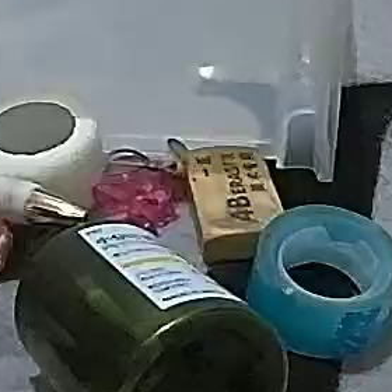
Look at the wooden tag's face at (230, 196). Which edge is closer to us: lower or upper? The lower edge.
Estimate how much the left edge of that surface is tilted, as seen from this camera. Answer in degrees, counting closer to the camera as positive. 0
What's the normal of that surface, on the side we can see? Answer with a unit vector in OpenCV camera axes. x=-0.02, y=-0.76, z=-0.65
